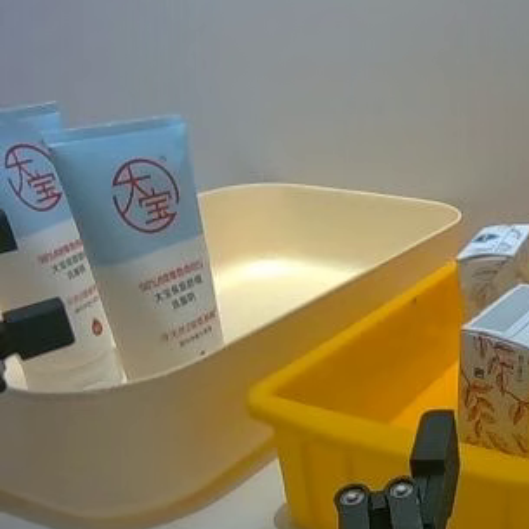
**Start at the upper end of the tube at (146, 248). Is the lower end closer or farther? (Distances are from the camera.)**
farther

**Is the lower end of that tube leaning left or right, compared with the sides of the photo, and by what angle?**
14° right

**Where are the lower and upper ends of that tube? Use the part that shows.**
(177, 369) and (115, 120)

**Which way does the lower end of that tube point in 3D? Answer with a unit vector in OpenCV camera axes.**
(0.14, 0.91, 0.38)

